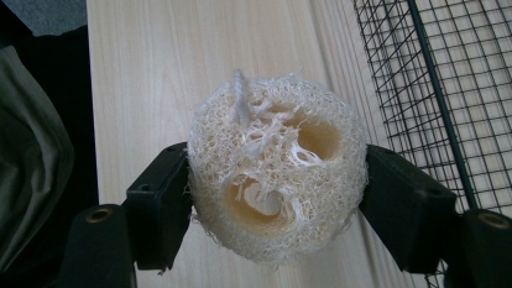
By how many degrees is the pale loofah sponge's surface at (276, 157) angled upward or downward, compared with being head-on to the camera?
Down by 4°.
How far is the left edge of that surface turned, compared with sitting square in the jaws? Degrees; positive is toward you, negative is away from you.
0
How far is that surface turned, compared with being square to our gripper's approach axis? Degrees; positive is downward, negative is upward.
-17
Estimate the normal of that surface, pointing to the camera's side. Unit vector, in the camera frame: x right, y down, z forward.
[0.02, 0.03, -1.00]
